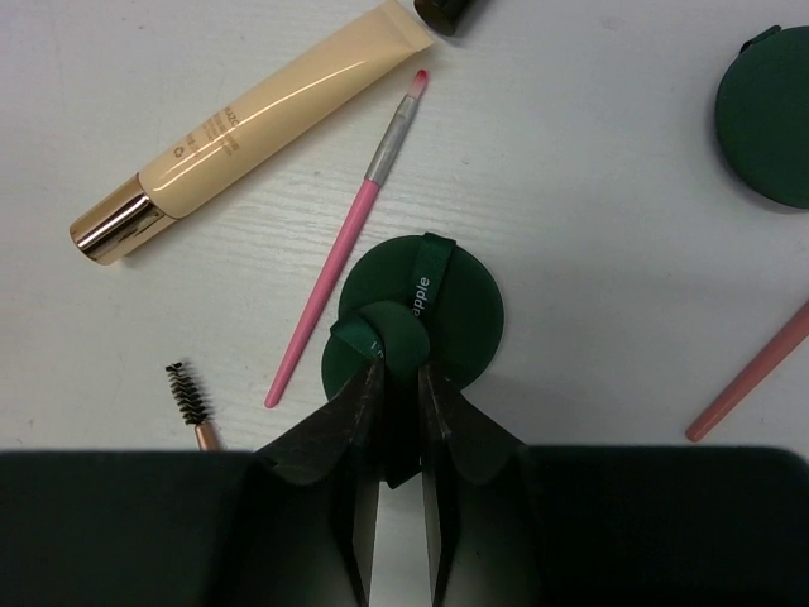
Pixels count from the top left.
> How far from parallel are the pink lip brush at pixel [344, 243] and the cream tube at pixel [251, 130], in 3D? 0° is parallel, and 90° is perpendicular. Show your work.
Ends: lower [268, 408]; upper [425, 71]
Axis, upper to lower (right, down, forward): (-0.43, 0.90, 0.09)
Other ends: right [416, 10]; left [84, 255]
Other axis, left to right: (0.82, -0.57, -0.05)
Result: 29°
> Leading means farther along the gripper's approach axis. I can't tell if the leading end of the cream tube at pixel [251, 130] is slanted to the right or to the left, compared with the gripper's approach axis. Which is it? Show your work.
Ends: right [416, 10]; left [84, 255]
Axis, left to right (right, down, forward): (0.82, -0.57, -0.05)
Fingers: (0.00, -0.76, 0.65)
Result: Right
